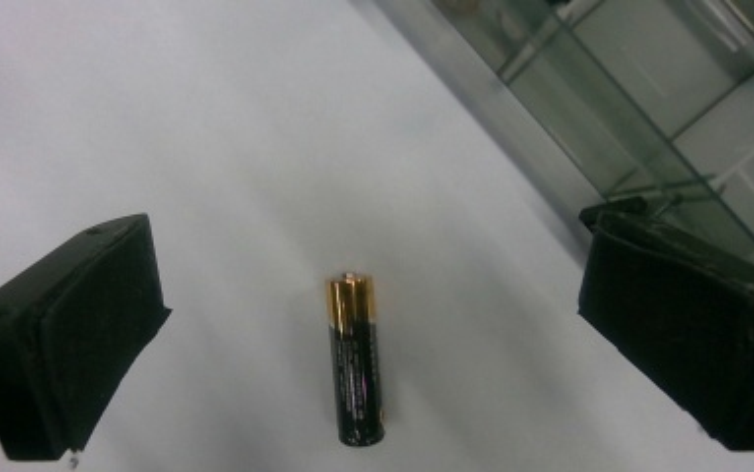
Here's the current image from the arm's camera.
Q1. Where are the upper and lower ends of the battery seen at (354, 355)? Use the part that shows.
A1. (347, 273) and (362, 446)

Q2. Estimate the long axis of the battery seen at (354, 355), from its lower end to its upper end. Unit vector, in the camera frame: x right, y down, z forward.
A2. x=-0.08, y=-1.00, z=-0.01

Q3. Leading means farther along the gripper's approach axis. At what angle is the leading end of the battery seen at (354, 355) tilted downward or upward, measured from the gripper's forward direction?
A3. 72° upward.

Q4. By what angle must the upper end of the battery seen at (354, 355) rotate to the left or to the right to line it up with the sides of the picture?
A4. Turn it 5° to the right.

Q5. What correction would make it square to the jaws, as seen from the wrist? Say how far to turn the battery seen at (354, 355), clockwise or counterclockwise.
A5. Turn it 5° clockwise.

